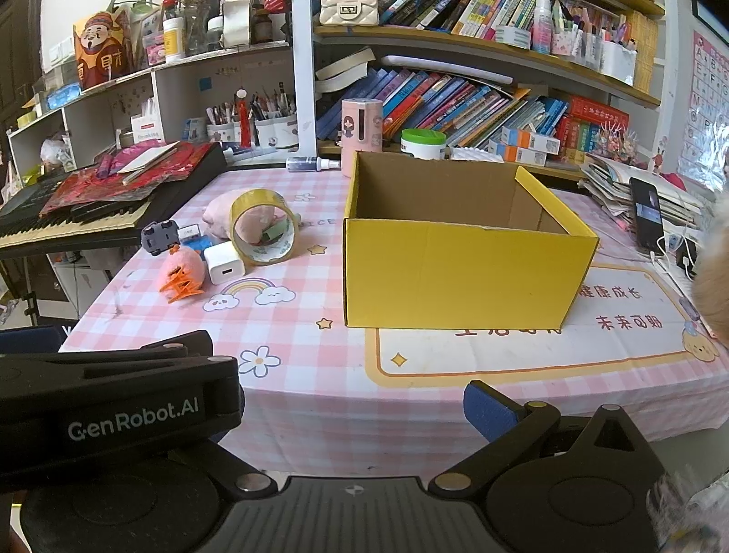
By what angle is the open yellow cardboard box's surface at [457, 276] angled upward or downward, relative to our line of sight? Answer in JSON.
{"direction": "down", "degrees": 37}
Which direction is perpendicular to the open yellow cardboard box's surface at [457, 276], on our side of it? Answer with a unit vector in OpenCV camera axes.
x=-0.01, y=0.59, z=-0.81
